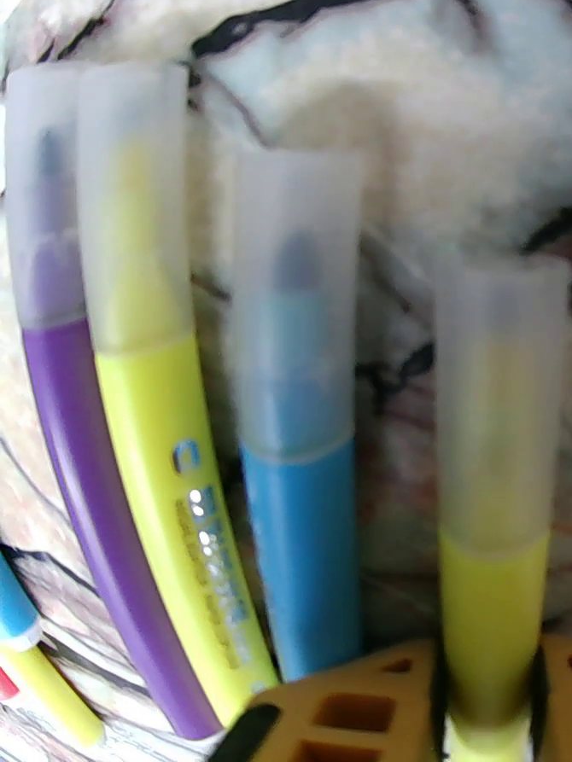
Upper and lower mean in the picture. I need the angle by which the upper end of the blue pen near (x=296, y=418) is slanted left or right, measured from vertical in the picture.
2 deg left
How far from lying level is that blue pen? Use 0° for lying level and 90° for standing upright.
5 deg
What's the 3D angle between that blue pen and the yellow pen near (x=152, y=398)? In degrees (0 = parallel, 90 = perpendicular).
5 deg
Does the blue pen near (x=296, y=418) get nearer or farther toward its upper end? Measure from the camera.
nearer
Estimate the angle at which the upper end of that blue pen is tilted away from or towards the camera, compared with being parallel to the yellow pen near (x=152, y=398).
1 deg towards
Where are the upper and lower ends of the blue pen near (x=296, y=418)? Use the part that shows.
(x=302, y=151) and (x=323, y=679)
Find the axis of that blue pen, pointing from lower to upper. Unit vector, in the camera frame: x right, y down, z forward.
(-0.02, -0.96, -0.29)
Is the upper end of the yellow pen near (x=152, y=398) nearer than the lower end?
yes
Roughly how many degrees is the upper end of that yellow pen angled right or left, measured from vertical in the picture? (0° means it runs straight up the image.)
10 deg left
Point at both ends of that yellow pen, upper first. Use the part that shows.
(x=136, y=62) and (x=253, y=717)
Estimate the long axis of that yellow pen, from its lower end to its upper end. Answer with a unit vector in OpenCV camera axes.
(-0.11, -0.96, -0.27)
